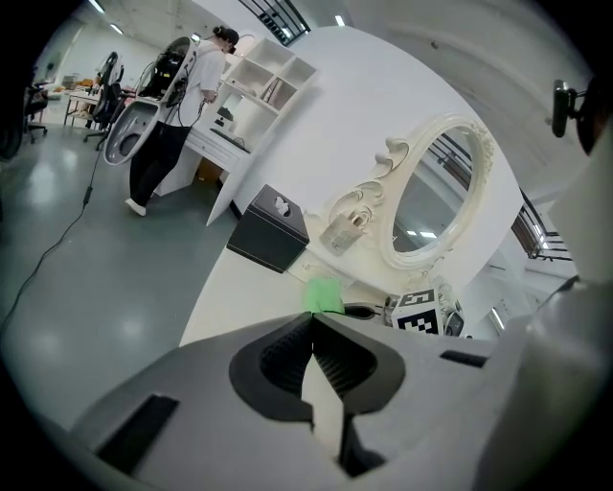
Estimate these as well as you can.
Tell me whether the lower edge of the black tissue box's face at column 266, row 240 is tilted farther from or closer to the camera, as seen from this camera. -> farther
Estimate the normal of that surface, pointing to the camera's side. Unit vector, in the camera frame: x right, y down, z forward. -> (0.16, 0.52, -0.84)
